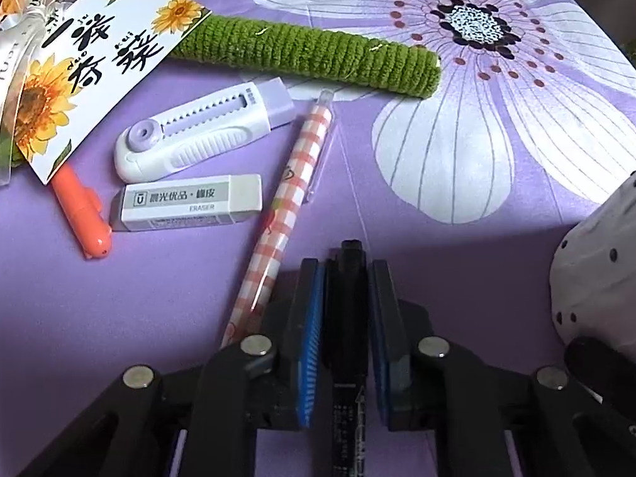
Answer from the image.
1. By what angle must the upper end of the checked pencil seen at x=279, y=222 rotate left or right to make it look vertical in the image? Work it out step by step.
Ends: upper x=329, y=93; lower x=234, y=350
Result: turn it 20 deg left
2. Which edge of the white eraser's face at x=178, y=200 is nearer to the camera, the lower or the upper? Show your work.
Normal (right, down, forward): x=-0.02, y=-0.36, z=-0.93
Result: lower
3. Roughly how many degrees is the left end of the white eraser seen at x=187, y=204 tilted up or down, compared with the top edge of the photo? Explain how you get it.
Ends: left x=112, y=211; right x=263, y=195
Result: 6 deg down
